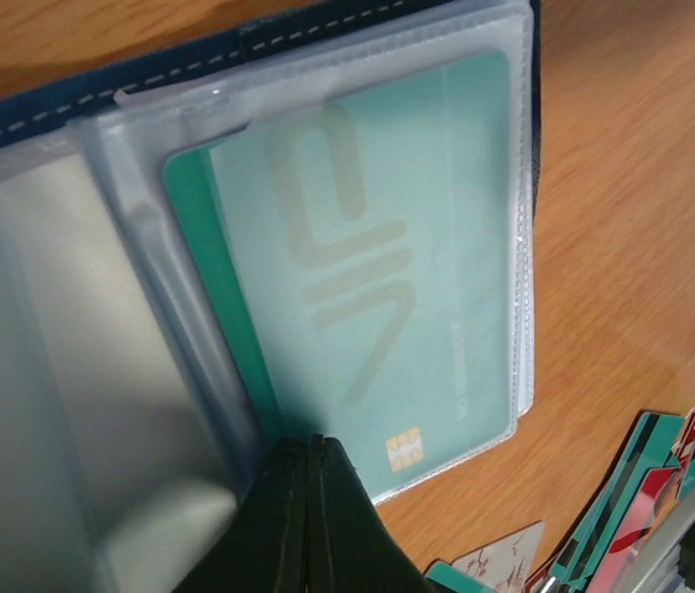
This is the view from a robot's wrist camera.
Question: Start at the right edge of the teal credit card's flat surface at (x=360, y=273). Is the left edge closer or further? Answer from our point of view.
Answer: closer

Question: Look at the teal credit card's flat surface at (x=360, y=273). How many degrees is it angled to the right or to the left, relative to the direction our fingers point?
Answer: 25° right

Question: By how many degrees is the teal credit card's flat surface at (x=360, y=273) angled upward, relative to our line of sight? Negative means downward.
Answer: -26

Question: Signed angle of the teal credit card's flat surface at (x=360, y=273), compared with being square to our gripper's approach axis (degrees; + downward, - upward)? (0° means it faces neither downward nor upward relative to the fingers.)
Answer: 1

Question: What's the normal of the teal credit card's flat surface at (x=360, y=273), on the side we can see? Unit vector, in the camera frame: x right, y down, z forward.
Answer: x=0.47, y=0.42, z=-0.77

